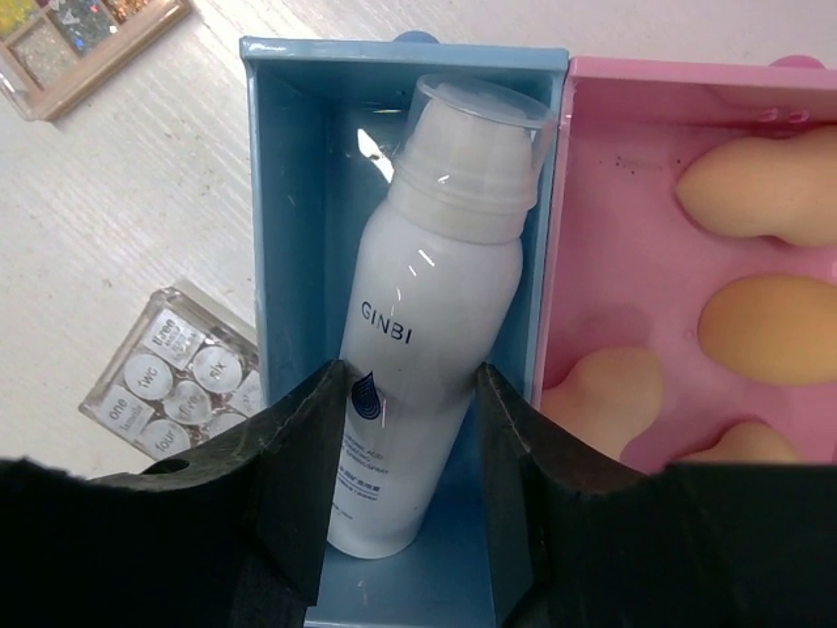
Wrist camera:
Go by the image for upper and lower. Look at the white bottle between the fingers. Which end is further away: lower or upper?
The lower end
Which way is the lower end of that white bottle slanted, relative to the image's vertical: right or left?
Left
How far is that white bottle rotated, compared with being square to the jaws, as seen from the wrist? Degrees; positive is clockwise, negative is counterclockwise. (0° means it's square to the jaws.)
13
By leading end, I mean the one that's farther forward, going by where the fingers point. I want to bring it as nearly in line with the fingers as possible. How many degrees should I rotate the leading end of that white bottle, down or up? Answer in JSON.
{"turn": "down", "degrees": 69}
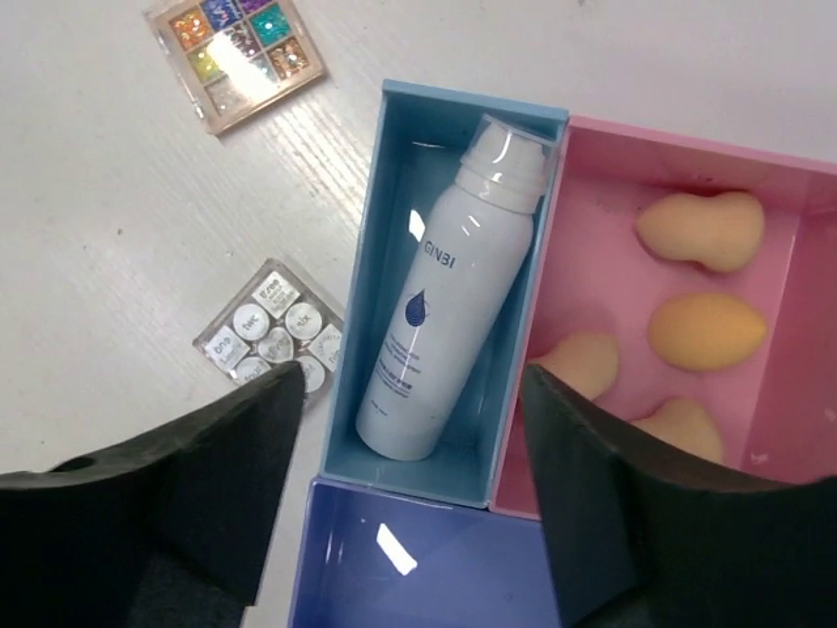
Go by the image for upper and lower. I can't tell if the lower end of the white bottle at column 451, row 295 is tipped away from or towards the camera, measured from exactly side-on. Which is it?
Away
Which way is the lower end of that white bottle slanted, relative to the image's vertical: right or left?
Left
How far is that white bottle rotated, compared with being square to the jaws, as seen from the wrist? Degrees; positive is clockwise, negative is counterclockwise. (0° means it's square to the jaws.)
22
